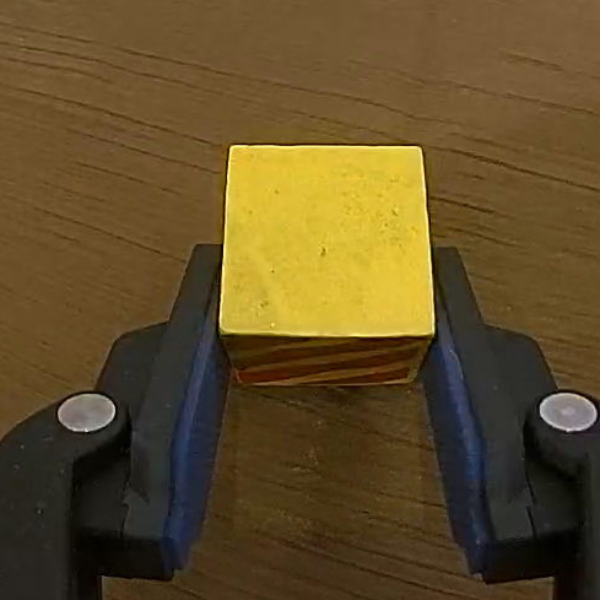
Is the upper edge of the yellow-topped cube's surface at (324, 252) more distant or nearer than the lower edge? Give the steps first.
Normal (right, down, forward): (-0.09, -0.29, -0.95)
Result: More distant.
